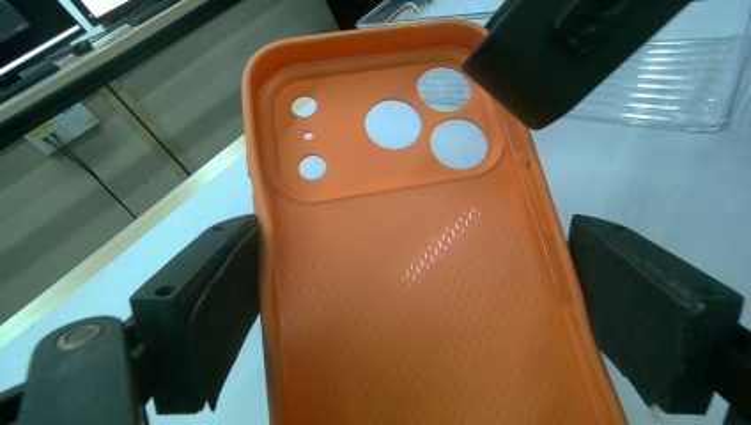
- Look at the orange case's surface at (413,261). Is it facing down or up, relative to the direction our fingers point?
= up
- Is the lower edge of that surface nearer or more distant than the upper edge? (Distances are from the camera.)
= nearer
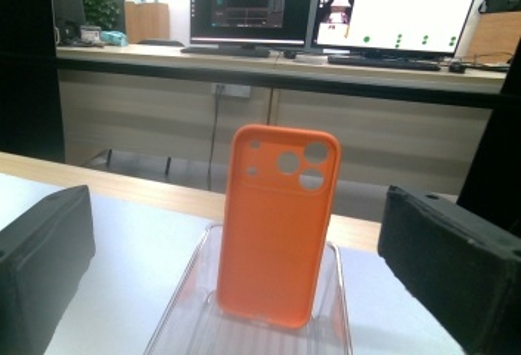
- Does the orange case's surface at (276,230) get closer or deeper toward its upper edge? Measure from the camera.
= closer
